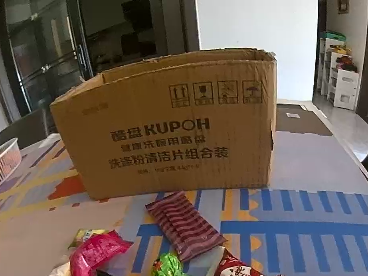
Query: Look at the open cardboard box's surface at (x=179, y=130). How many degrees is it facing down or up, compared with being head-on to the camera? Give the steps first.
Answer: Normal (right, down, forward): x=-0.16, y=0.46, z=-0.87
Result: 26 degrees down
